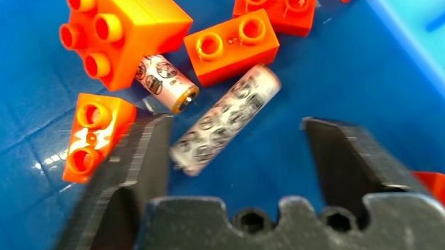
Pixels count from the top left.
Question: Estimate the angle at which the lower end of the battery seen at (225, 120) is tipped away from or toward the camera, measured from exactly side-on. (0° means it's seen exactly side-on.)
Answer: 4° toward the camera

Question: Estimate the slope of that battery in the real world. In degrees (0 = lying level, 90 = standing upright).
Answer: 1°

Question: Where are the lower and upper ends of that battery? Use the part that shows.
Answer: (180, 169) and (270, 70)

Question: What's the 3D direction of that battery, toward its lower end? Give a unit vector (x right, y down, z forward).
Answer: [-0.67, 0.74, -0.05]

